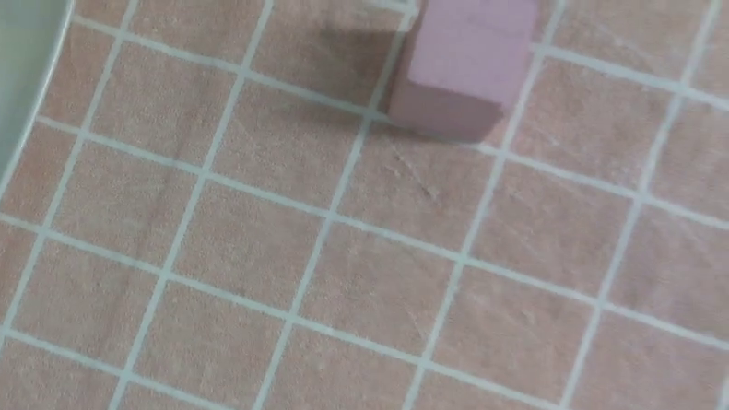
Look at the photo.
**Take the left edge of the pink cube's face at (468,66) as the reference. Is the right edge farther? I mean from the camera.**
yes

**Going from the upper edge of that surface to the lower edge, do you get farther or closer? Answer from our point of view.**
closer

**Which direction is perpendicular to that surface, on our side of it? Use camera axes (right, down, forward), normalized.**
(0.14, -0.26, -0.96)

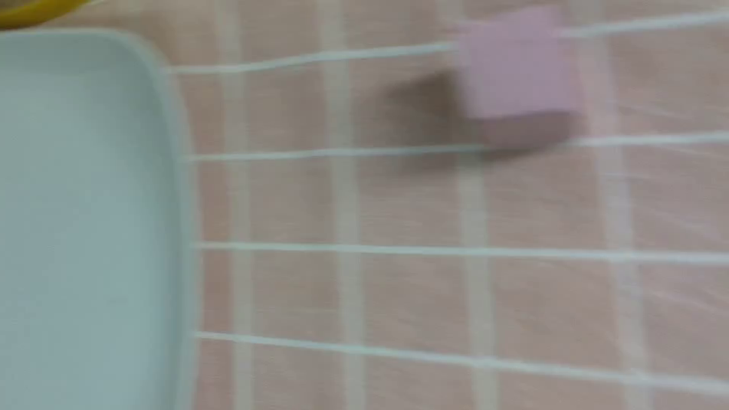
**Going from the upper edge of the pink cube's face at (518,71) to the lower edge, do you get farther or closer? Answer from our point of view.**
closer

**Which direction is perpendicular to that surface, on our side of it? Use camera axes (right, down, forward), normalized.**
(-0.24, -0.22, -0.95)

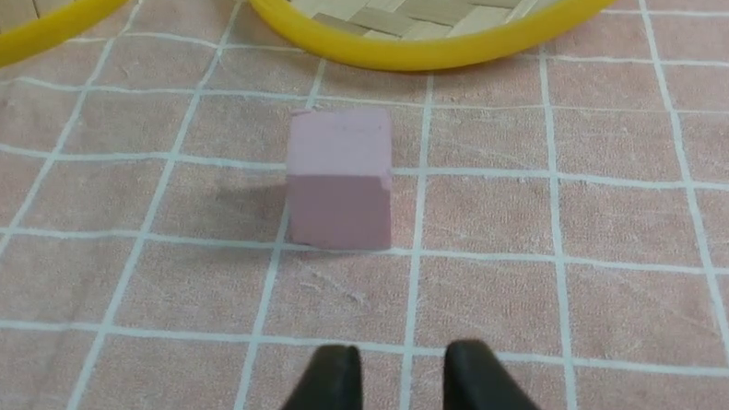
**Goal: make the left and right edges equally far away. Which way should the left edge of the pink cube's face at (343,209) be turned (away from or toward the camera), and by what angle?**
turn it toward the camera by 5°

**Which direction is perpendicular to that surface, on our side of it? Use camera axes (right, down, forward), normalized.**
(-0.04, 0.69, -0.72)

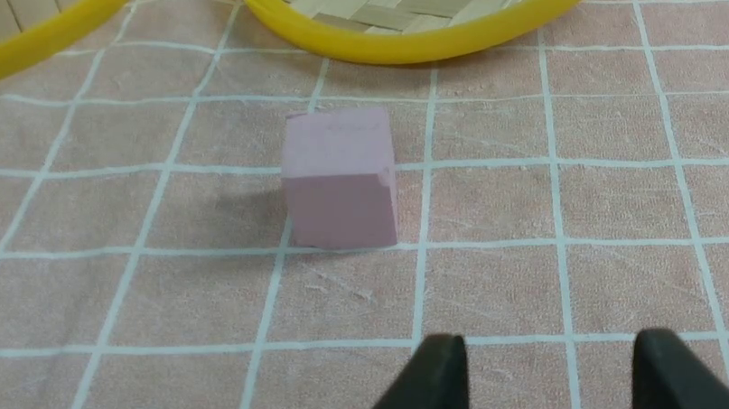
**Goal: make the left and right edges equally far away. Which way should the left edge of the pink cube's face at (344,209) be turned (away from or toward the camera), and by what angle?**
turn it toward the camera by 6°

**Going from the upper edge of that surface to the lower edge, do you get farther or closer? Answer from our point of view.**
farther

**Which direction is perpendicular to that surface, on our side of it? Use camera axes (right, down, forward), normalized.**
(-0.06, 0.71, -0.70)

